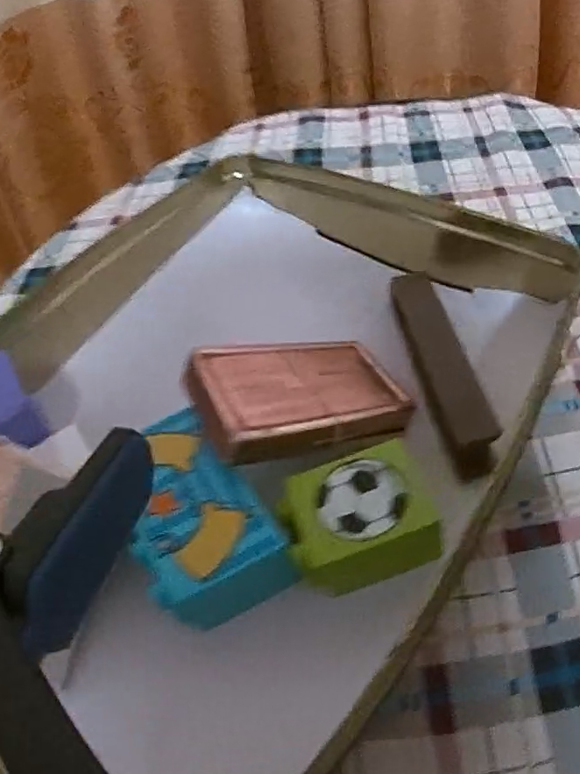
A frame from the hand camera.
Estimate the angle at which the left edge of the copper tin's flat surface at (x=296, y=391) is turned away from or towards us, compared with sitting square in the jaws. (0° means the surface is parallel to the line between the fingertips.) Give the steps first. Normal (right, down, forward): (0.31, -0.72, -0.62)
Line between the fingertips: (0.99, 0.02, -0.13)
Result: 22 deg towards
